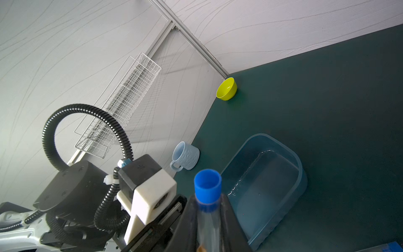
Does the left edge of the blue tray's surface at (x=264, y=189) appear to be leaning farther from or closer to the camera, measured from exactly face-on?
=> farther
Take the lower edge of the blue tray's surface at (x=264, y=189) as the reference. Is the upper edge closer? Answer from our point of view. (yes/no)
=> no
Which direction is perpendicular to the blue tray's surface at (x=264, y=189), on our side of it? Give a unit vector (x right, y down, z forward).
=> [-0.72, -0.51, -0.47]
